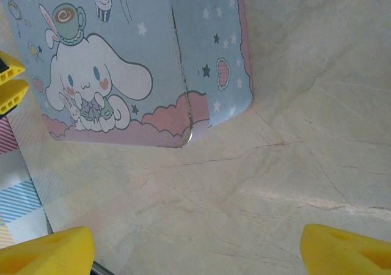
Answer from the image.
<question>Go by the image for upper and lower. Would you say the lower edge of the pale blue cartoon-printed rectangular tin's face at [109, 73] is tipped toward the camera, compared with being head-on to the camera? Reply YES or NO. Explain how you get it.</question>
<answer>Normal (right, down, forward): x=-0.59, y=0.31, z=-0.74
Result: NO</answer>
